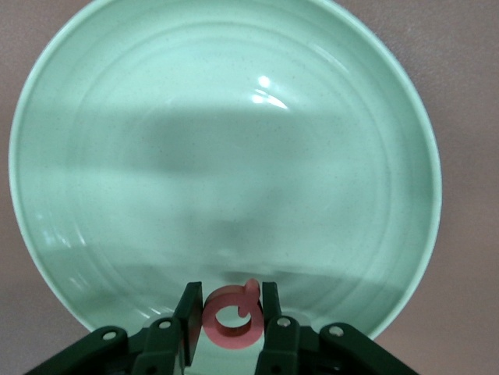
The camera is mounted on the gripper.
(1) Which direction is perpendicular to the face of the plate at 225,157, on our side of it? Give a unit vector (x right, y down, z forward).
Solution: (-0.14, 0.27, -0.95)
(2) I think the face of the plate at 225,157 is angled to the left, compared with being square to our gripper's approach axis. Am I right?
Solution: Yes
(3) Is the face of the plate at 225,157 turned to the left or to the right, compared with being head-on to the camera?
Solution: To the left
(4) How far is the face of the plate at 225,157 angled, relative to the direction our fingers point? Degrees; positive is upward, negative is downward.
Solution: -9
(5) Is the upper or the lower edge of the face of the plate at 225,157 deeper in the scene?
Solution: The lower edge
